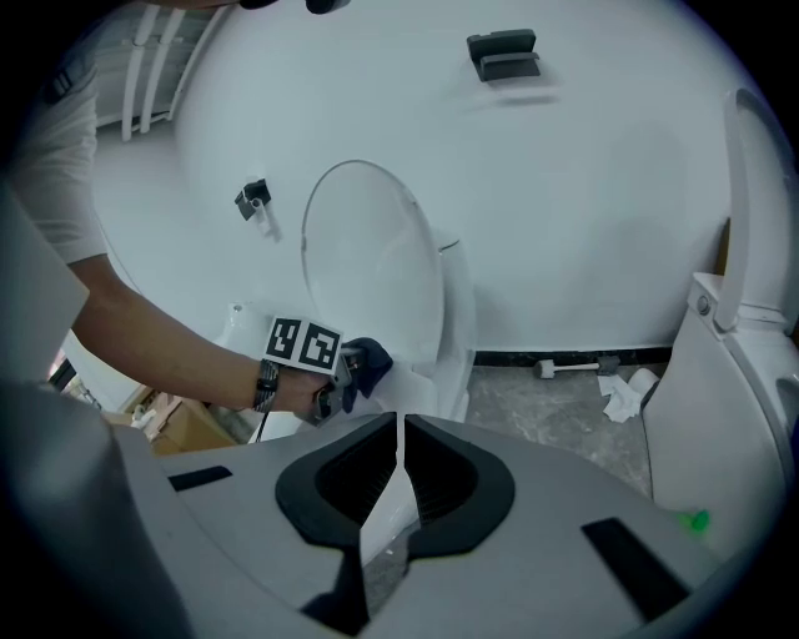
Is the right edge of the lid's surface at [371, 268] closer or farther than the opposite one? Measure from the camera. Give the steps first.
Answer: Normal (right, down, forward): x=-0.44, y=0.37, z=-0.82
Result: Closer.
